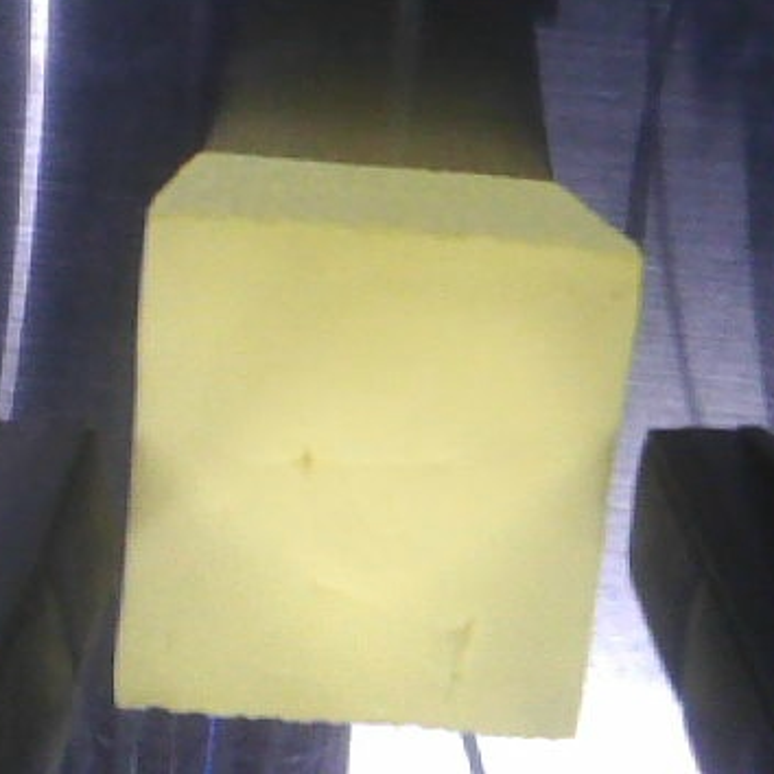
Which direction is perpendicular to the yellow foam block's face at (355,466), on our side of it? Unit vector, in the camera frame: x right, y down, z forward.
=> [0.04, 0.30, -0.95]
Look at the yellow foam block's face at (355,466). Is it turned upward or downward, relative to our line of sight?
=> Downward
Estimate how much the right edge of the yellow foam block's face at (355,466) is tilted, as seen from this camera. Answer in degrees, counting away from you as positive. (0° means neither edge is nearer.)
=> 1
